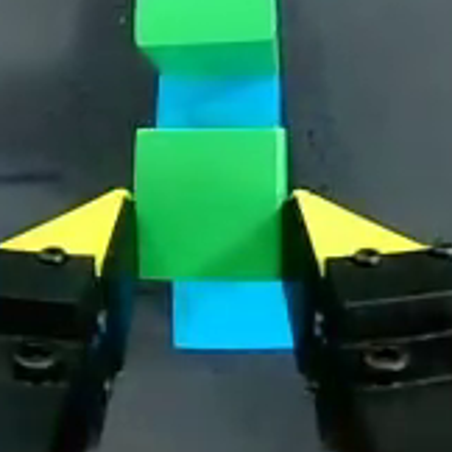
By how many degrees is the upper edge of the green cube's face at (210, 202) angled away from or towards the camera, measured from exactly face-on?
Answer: 4 deg towards the camera.
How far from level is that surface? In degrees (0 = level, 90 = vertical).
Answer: 6 deg.
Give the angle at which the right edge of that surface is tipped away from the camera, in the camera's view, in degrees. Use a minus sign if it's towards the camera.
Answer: -7
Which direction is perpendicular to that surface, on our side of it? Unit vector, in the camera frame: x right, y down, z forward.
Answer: [-0.09, 0.10, -0.99]
